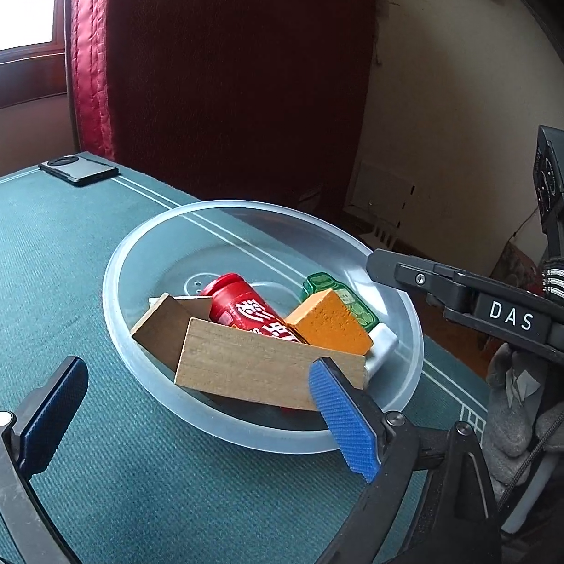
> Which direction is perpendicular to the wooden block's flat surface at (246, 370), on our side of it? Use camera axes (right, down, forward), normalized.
x=0.33, y=-0.37, z=-0.87
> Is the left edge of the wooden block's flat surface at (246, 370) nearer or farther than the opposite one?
nearer
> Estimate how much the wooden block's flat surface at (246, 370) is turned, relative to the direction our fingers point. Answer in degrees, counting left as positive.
-3
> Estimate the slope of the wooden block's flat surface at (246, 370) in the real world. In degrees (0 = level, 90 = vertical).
27°
